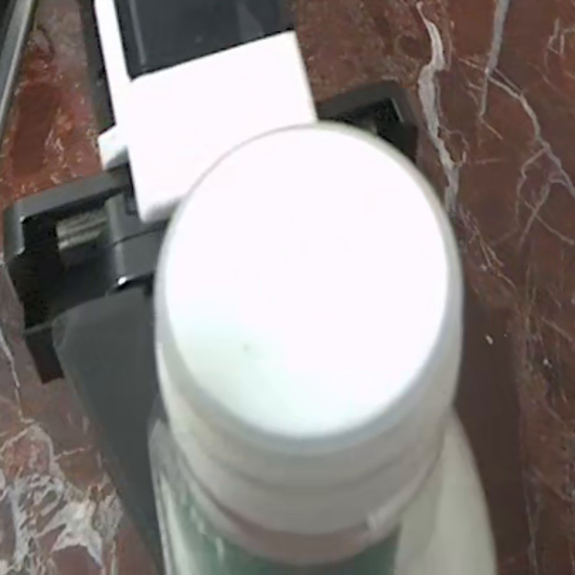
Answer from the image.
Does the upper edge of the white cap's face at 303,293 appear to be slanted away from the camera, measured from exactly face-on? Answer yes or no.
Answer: yes
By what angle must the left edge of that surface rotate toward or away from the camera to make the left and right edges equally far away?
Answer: turn it 4° toward the camera
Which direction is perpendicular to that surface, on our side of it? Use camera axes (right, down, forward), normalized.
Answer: [-0.07, -0.36, -0.93]
